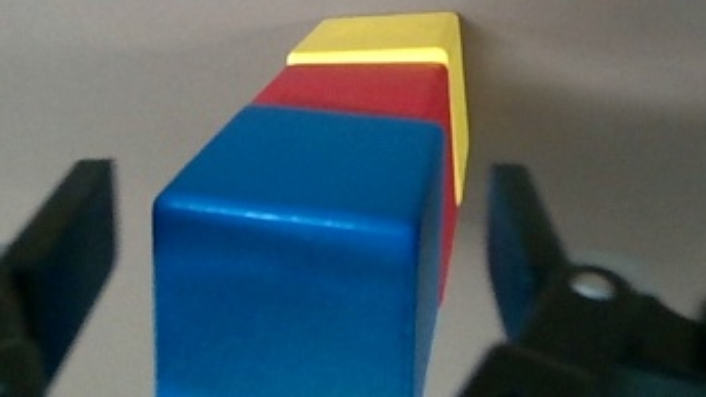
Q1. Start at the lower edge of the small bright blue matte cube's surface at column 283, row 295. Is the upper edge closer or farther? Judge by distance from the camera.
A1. closer

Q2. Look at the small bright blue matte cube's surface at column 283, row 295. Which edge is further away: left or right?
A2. the left edge

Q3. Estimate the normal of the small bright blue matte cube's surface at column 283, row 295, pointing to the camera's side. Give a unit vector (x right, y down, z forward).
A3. [-0.18, 0.43, -0.88]

